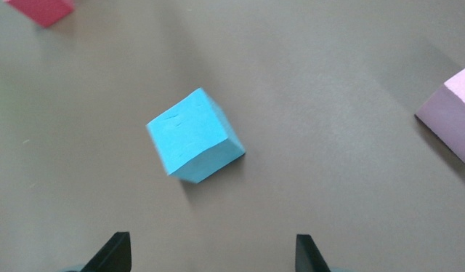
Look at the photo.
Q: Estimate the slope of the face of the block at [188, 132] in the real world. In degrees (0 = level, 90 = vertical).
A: 0°.
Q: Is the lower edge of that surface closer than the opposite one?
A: Yes.
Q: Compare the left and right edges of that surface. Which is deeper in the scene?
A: Left.
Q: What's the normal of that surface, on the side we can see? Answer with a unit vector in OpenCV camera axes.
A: (-0.29, -0.27, -0.92)
